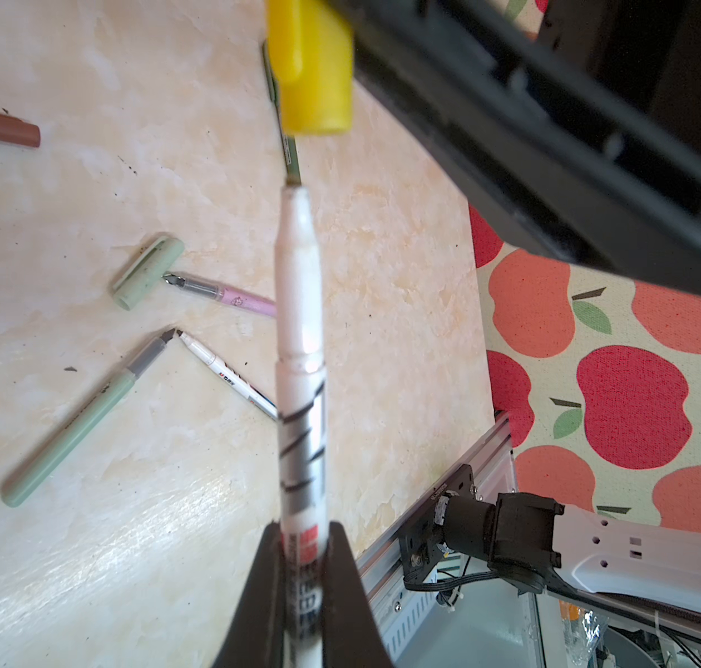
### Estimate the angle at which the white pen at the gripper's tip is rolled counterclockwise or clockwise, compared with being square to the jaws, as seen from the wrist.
counterclockwise by 1°

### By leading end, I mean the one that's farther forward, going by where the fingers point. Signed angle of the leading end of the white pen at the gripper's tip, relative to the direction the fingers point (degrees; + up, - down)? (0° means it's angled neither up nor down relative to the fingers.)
73

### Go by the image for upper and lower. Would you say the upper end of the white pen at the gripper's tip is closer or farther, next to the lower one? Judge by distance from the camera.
closer

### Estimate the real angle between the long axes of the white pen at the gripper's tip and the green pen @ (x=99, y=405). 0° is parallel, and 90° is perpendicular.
55°

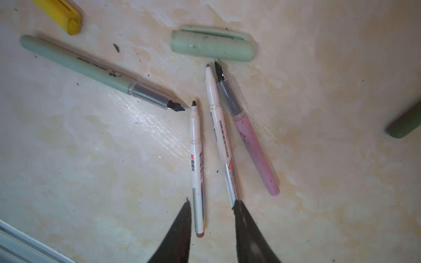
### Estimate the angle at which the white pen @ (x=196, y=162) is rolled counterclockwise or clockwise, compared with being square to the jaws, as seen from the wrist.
counterclockwise by 1°

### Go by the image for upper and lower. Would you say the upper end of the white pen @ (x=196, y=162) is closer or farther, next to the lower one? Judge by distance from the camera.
closer

